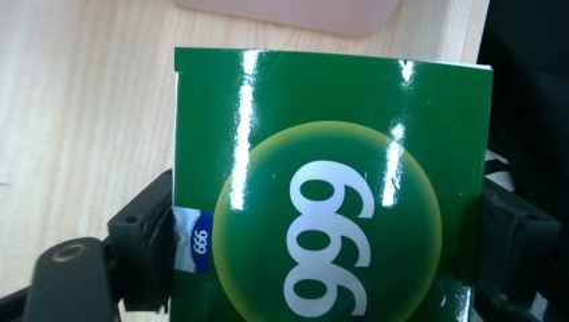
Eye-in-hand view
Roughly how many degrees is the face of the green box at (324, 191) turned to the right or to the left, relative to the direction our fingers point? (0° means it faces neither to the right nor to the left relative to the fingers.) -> left by 1 degree
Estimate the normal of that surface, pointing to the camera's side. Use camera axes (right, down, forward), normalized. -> x=-0.01, y=0.05, z=-1.00
